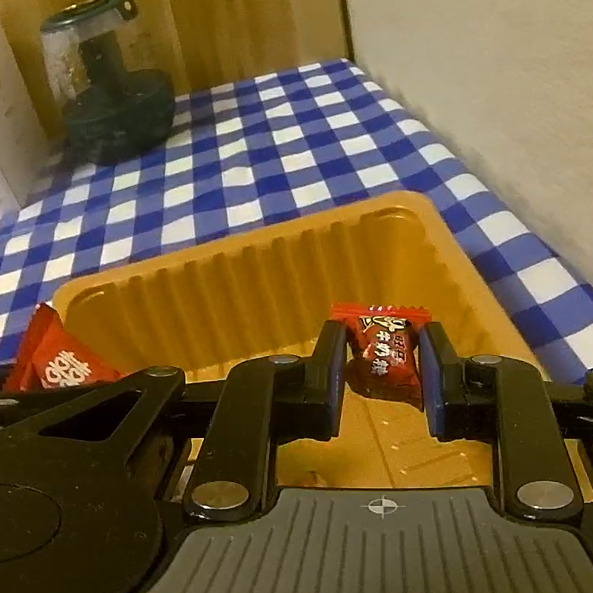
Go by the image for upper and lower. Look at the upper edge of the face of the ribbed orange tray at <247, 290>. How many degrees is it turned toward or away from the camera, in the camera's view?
25 deg toward.
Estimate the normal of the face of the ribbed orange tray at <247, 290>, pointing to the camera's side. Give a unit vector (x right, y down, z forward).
x=0.10, y=0.43, z=-0.90
